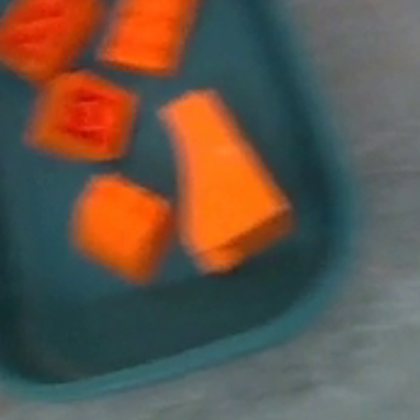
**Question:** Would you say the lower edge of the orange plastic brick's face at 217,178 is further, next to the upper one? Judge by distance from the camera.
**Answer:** nope

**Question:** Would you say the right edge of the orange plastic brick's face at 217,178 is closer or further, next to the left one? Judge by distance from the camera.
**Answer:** closer

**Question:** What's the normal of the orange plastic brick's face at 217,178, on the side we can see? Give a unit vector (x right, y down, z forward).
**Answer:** (-0.22, -0.29, -0.93)

